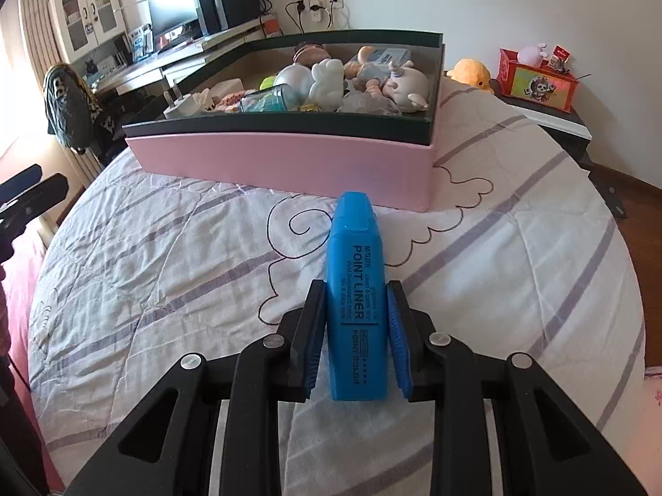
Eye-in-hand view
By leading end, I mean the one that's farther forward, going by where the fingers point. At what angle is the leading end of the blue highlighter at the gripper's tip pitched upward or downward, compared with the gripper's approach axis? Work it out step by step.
Ends: upper (353,192); lower (359,401)
Axis, lower to upper (right, down, forward): x=0.01, y=-0.91, z=0.41
Fingers: x=0.08, y=-0.35, z=0.93
Result: Upward by 46°.
